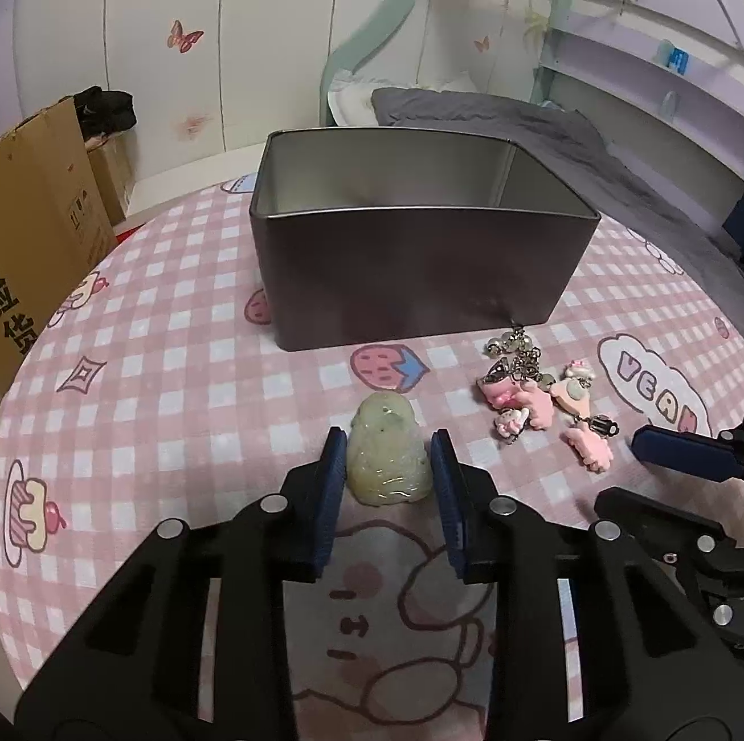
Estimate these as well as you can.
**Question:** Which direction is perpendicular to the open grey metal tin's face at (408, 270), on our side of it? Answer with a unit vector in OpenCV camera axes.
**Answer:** [0.19, 0.82, -0.54]

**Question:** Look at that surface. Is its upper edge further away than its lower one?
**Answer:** No

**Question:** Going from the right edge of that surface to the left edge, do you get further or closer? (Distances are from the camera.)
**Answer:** Closer

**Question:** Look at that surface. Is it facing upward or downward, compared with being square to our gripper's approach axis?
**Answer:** Down

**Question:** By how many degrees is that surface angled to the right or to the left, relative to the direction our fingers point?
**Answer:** 15 deg right

